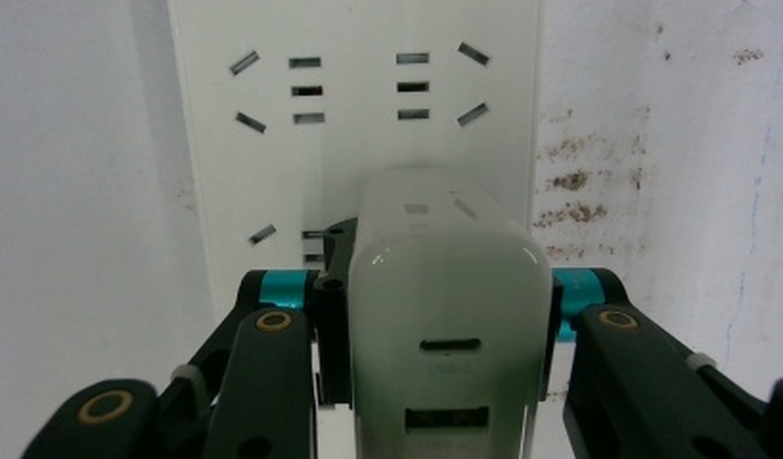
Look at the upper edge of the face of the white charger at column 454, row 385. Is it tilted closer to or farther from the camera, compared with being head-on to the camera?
closer to the camera
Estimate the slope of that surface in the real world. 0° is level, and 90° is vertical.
3 degrees
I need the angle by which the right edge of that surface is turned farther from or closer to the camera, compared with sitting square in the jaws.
1 degree farther from the camera
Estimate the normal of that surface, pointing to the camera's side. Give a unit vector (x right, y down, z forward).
[0.05, 0.29, -0.95]
